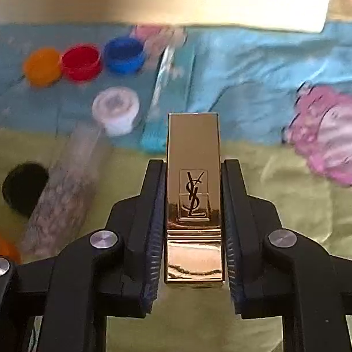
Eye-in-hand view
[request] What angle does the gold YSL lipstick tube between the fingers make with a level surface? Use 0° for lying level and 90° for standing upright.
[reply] 7°
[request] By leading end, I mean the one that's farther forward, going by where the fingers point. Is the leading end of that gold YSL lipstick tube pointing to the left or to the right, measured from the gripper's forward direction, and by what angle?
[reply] to the left by 2°
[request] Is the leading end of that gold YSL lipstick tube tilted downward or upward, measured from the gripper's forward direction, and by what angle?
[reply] upward by 37°
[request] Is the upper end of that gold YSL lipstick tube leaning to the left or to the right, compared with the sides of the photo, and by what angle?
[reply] to the left by 2°
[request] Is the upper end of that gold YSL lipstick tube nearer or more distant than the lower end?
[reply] more distant
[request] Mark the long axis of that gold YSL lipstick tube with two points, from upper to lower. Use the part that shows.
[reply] (x=192, y=113) and (x=197, y=286)
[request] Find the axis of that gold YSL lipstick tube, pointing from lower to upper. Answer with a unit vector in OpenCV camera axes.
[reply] [0.00, -0.92, 0.39]
